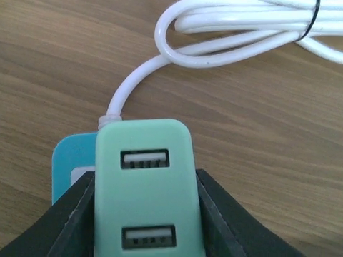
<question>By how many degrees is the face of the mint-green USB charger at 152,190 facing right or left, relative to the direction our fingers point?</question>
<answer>2 deg left</answer>
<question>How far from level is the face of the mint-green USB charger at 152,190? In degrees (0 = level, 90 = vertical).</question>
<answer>9 deg</answer>
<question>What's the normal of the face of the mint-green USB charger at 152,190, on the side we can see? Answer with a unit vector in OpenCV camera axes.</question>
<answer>[0.06, -0.16, -0.98]</answer>
